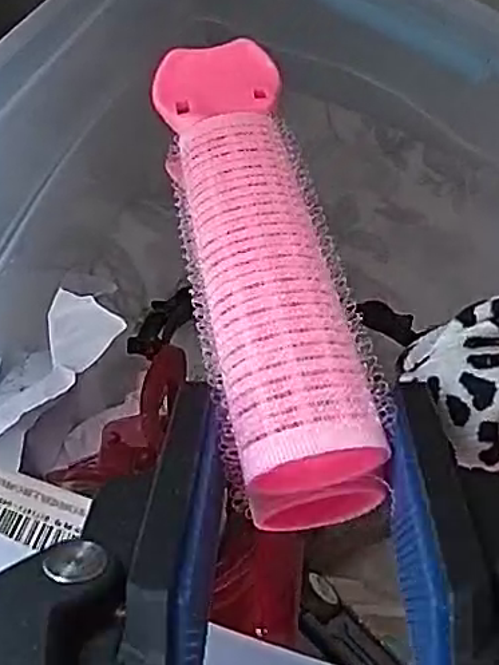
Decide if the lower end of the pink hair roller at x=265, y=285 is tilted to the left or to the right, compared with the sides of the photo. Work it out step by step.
Ends: lower x=326, y=527; upper x=207, y=41
Result: Right.
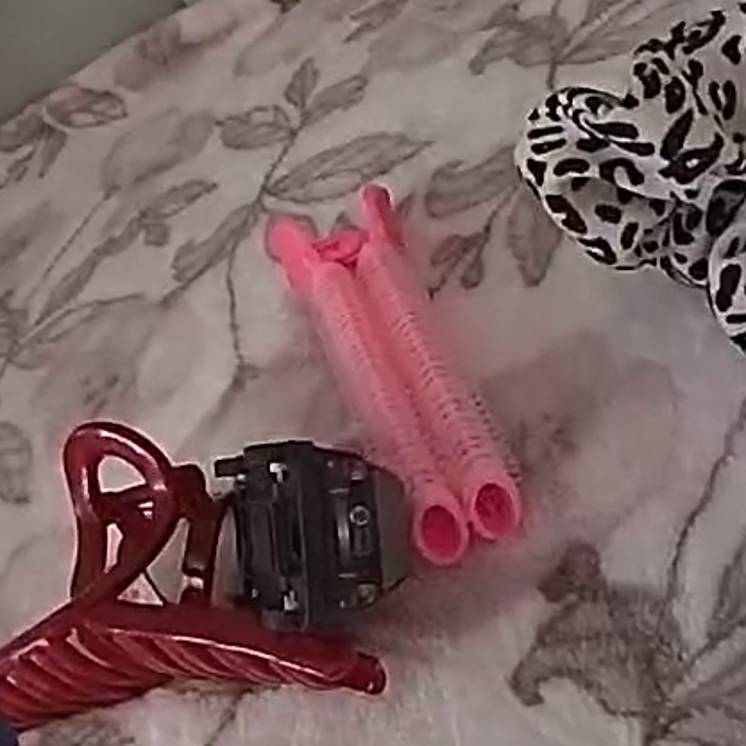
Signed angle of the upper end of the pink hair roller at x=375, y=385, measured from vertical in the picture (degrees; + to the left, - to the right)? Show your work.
Ends: upper x=292, y=211; lower x=460, y=558
Result: 26
